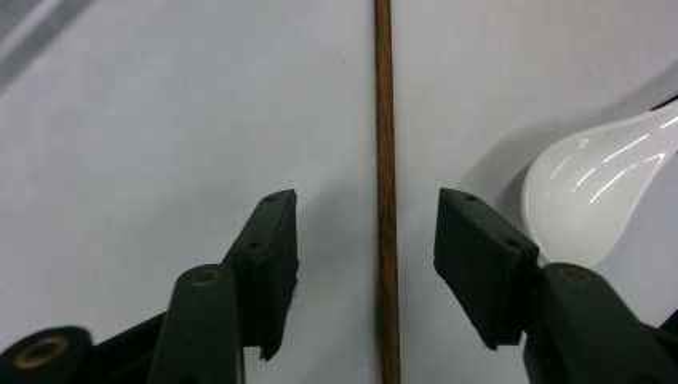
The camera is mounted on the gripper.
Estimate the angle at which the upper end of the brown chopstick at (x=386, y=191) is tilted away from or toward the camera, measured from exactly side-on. 3 degrees toward
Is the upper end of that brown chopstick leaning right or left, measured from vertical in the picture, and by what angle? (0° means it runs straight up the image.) 1 degree left
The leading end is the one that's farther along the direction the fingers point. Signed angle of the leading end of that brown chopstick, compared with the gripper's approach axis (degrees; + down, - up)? -75
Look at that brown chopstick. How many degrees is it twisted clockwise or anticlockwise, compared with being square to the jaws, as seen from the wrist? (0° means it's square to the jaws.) 1 degree anticlockwise
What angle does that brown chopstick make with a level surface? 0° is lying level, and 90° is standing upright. 0 degrees
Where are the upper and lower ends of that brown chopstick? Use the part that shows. (x=382, y=0) and (x=389, y=383)
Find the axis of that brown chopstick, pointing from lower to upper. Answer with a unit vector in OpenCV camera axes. (-0.02, -1.00, -0.04)
